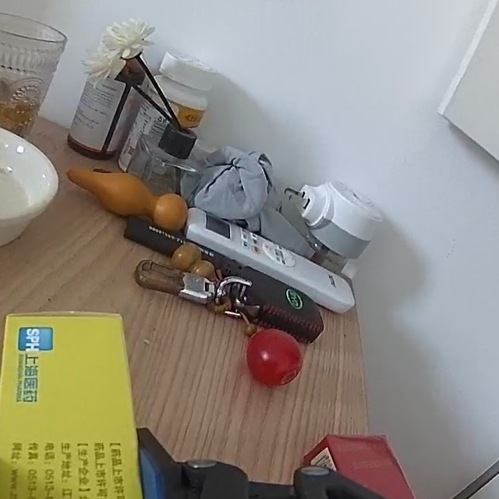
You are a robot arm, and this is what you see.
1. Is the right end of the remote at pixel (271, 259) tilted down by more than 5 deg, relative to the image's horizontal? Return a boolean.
true
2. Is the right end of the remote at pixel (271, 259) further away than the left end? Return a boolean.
true
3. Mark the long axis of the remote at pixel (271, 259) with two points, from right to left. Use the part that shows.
(354, 302) and (185, 219)
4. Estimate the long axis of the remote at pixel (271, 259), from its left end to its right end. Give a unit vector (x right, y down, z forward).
(0.87, 0.40, 0.29)
